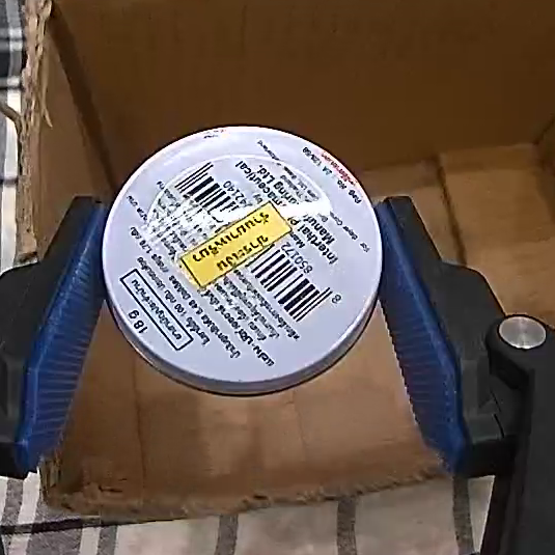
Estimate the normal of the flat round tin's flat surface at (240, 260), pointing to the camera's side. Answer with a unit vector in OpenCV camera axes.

(0.04, -0.29, -0.96)

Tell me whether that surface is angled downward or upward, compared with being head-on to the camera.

upward

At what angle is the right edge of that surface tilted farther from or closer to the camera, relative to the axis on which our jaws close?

2 degrees closer to the camera

